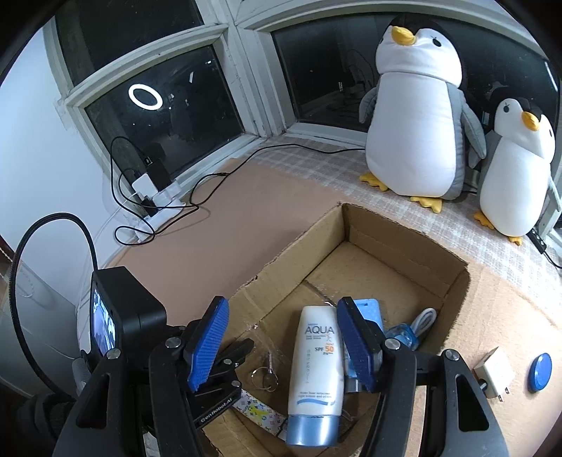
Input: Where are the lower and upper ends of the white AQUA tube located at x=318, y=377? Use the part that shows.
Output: x=314, y=446 and x=318, y=305
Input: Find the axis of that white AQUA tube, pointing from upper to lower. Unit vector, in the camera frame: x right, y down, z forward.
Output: [-0.09, 0.62, -0.78]
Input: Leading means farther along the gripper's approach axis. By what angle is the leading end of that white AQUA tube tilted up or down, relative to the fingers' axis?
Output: Up by 28 degrees.
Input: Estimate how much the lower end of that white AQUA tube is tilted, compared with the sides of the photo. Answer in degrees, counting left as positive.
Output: 1
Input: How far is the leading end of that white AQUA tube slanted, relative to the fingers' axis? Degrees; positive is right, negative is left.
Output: 5
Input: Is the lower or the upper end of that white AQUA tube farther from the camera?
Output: The upper end.
